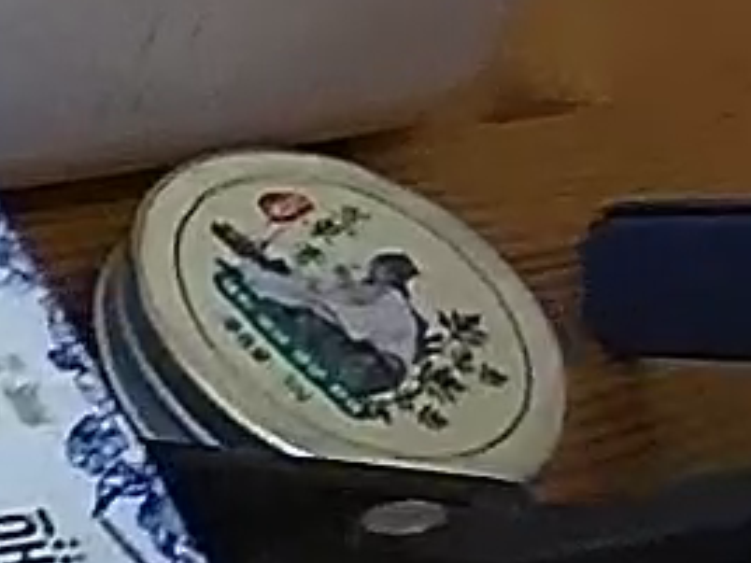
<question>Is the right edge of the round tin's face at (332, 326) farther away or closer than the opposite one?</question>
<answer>farther away</answer>
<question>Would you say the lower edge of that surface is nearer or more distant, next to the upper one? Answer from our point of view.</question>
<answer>nearer</answer>
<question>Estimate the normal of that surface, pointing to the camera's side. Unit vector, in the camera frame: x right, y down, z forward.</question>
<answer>x=0.38, y=-0.73, z=-0.57</answer>
